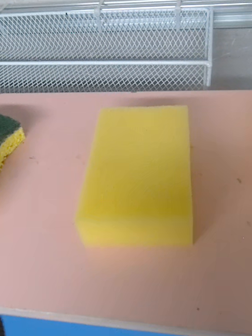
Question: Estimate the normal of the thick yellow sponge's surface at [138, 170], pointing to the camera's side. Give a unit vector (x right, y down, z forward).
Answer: [-0.15, -0.64, -0.75]

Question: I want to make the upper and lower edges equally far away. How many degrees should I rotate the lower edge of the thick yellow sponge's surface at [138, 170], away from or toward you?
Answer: Turn it away from me by 40 deg

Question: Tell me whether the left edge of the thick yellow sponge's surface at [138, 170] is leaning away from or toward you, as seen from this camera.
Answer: Away from me

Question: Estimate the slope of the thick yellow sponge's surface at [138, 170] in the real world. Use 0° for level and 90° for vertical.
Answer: 1 deg

